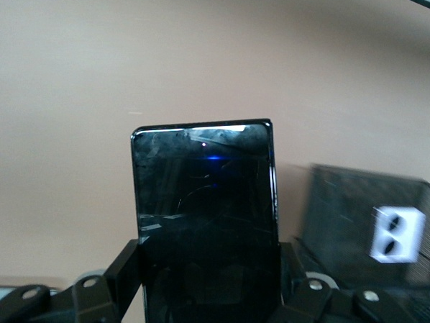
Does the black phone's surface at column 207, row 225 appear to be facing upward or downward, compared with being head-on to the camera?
Down
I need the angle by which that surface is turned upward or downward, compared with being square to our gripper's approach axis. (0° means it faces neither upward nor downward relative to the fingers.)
4° up
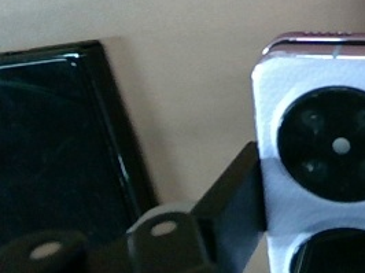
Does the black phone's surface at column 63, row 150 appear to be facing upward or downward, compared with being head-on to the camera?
Down
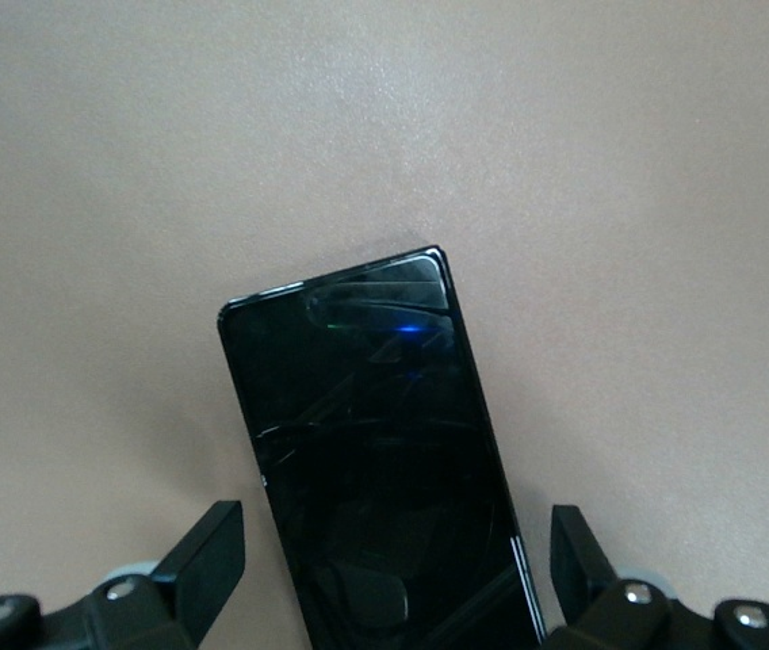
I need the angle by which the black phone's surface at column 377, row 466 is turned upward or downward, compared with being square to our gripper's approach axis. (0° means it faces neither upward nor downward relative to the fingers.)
2° up
